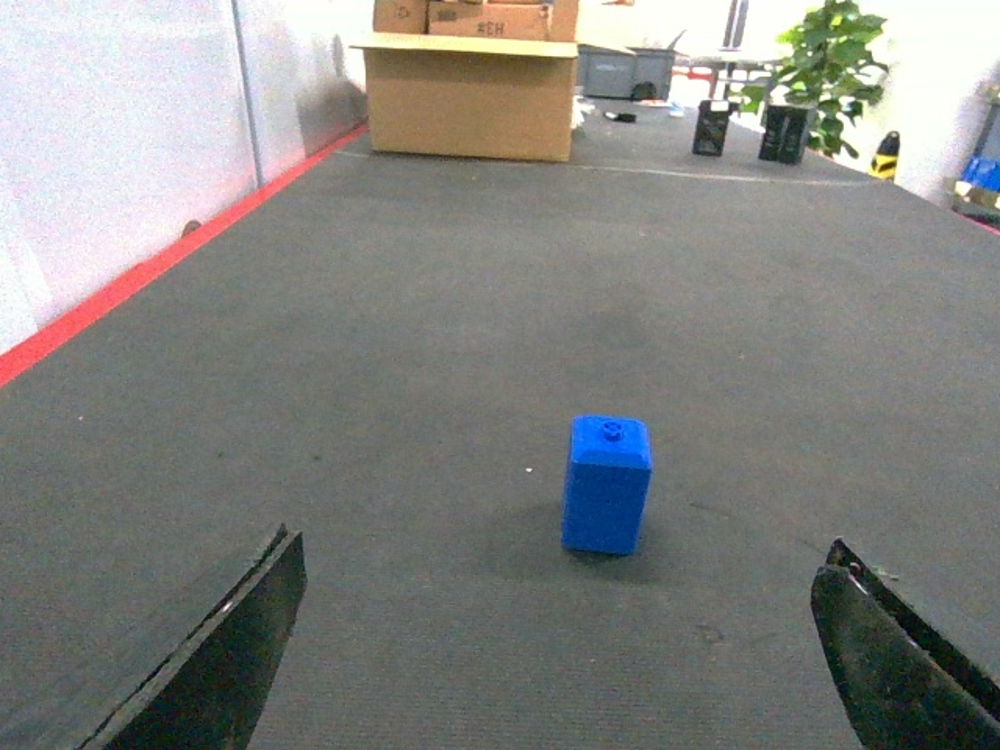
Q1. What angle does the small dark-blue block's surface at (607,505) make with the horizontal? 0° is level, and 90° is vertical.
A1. 89 degrees

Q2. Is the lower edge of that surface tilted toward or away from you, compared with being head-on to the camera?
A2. away

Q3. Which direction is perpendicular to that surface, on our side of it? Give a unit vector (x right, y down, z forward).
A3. x=-0.10, y=0.49, z=-0.86

